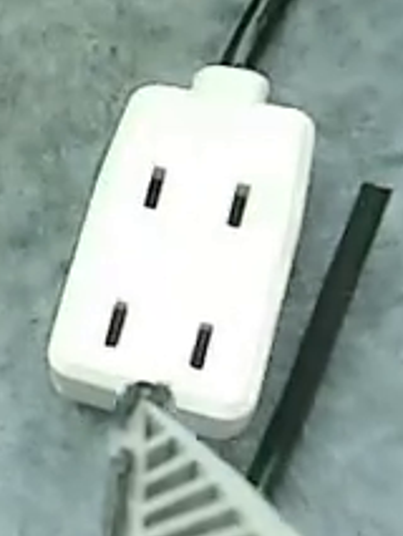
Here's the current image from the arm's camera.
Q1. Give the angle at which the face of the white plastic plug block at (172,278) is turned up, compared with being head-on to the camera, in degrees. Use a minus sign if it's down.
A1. 17

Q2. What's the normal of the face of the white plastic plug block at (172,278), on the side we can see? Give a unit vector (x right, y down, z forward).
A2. x=0.05, y=-0.29, z=-0.96

